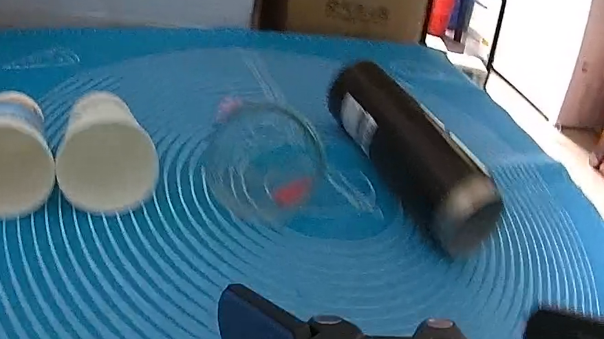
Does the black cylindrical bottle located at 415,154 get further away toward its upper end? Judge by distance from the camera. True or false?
true
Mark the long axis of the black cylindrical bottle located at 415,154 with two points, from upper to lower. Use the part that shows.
337,76 and 486,237
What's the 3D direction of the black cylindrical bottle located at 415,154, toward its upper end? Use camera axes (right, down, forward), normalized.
x=-0.42, y=-0.58, z=0.69
